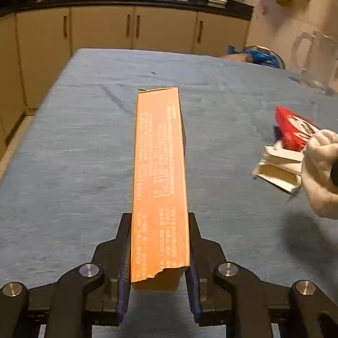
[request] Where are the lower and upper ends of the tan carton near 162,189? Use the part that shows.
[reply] 161,290 and 162,87
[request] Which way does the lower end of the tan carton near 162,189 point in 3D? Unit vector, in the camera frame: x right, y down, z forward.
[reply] [0.01, 0.85, -0.52]
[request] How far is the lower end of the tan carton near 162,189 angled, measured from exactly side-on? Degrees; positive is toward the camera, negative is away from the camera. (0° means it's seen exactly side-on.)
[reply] 32
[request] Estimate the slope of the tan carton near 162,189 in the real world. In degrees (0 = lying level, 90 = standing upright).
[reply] 17°.
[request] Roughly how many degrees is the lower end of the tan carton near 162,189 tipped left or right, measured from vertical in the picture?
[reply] 0°.
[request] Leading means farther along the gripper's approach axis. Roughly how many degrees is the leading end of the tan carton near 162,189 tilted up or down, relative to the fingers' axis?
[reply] Up by 40°.
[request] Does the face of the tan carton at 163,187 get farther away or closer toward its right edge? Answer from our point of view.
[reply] Closer.
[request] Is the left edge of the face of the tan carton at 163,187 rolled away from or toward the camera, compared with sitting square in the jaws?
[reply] Away.
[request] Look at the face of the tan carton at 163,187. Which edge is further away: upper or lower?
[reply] Upper.
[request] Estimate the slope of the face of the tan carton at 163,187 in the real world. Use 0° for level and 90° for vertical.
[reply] 24°.
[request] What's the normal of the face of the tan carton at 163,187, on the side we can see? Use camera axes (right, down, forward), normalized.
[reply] [-0.14, -0.51, -0.85]
